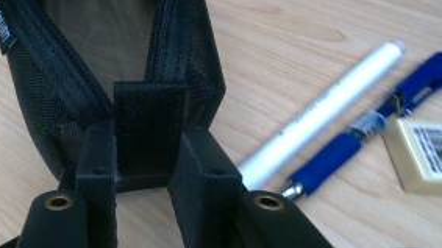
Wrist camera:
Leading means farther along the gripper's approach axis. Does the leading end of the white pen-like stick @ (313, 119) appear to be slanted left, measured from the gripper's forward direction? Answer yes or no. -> no
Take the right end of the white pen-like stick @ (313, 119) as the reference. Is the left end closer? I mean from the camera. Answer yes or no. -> yes
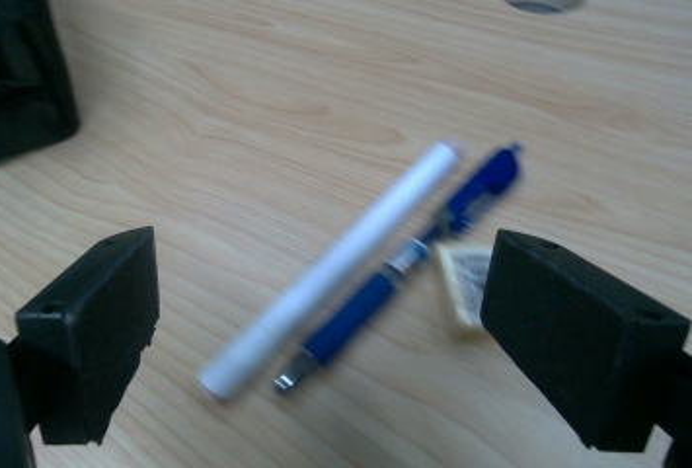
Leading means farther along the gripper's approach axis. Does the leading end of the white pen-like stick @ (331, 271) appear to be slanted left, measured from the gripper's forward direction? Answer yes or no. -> no
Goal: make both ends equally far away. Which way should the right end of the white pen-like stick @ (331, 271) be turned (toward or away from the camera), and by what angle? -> turn it toward the camera by 25°
